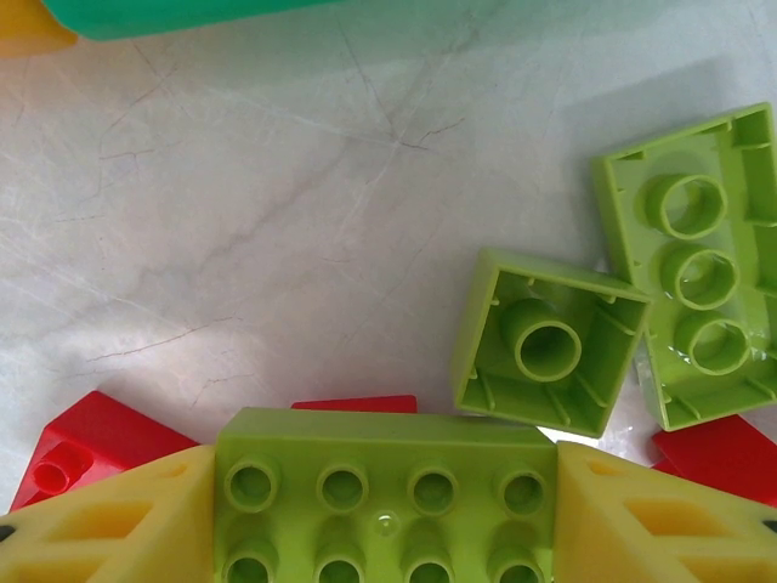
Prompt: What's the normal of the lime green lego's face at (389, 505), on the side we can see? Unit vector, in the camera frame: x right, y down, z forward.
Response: (0.03, 0.02, -1.00)

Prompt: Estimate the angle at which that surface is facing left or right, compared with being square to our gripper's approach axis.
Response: right by 1 degree

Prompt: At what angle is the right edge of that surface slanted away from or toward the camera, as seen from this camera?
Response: away by 2 degrees

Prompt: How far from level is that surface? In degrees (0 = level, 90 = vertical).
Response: 14 degrees

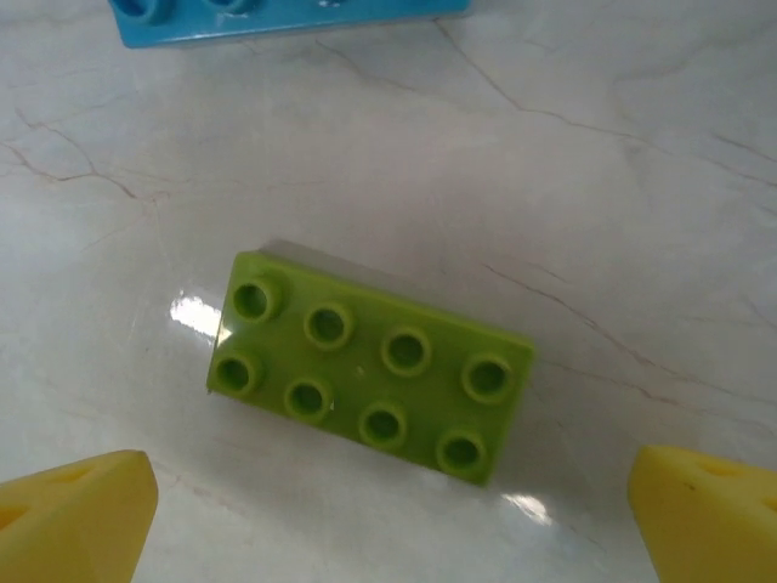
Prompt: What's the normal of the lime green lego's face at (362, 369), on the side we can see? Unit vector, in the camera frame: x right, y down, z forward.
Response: (-0.16, 0.11, -0.98)

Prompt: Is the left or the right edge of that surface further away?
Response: left

